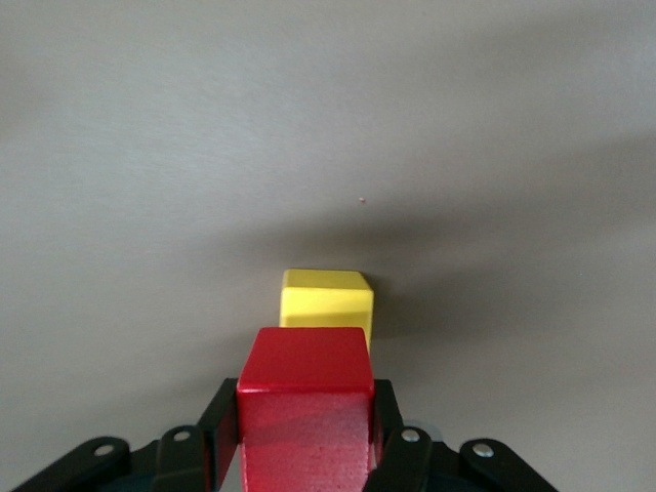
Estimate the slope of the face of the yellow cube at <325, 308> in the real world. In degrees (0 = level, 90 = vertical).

8°

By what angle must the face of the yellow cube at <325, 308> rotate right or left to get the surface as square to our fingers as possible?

Turn it 5° left

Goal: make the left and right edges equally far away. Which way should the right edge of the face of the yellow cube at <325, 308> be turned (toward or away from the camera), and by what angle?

Turn it 4° toward the camera

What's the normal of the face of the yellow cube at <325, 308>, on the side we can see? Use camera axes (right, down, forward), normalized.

x=0.08, y=0.03, z=-1.00

